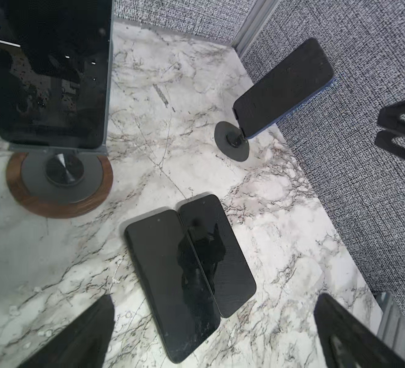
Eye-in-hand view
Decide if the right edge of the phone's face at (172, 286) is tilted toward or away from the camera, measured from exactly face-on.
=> Away.
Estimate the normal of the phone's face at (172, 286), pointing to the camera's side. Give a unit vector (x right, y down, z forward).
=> [0.50, -0.41, -0.77]
